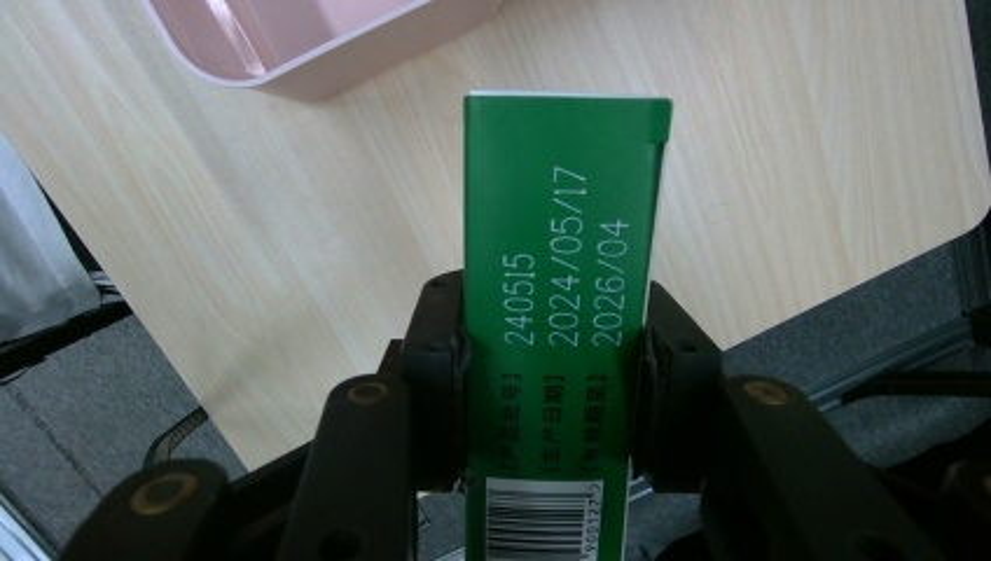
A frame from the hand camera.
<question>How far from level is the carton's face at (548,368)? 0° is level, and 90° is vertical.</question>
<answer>9°</answer>
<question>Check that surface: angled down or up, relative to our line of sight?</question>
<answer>down</answer>
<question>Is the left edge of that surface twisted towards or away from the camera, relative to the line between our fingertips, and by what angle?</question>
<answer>away from the camera by 2°</answer>
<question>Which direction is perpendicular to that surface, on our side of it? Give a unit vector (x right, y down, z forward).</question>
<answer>x=-0.03, y=0.25, z=-0.97</answer>
